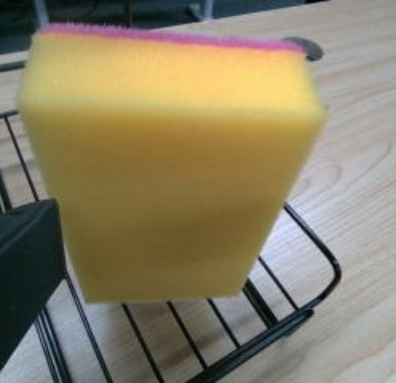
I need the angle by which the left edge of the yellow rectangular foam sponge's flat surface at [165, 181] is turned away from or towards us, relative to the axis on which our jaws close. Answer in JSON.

{"direction": "towards", "degrees": 6}

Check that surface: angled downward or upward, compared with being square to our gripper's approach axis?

Down.

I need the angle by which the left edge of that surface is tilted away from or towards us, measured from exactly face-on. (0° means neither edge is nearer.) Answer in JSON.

{"direction": "towards", "degrees": 3}

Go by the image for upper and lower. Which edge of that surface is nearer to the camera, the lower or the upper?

Upper.

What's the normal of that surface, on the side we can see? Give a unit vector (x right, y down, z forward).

(0.10, 0.77, -0.64)

